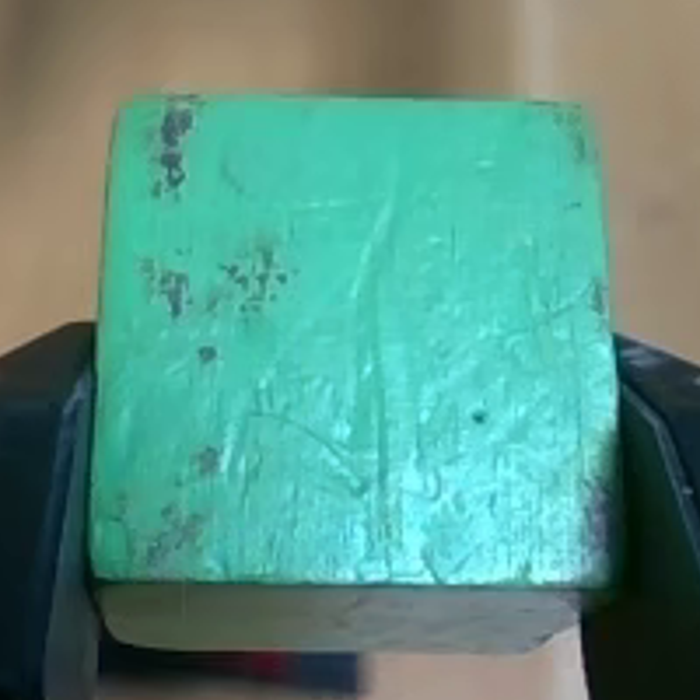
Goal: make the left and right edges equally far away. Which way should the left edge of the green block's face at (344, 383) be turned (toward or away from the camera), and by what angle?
turn it 4° away from the camera
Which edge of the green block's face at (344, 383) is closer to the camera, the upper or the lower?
lower
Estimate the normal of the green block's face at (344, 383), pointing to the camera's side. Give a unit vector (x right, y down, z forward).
(0.07, -0.36, -0.93)
